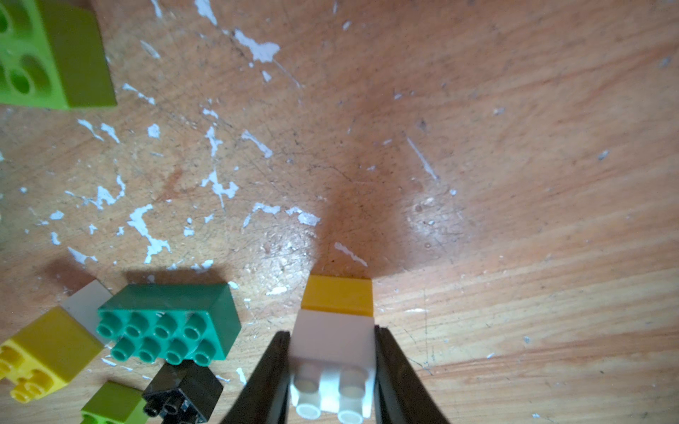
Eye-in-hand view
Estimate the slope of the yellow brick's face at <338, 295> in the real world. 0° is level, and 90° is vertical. 89 deg
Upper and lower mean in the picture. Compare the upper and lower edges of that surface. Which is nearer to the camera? Lower
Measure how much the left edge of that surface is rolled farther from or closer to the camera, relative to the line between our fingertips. 1 deg farther
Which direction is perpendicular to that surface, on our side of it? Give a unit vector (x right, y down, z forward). (0.01, -0.91, -0.42)
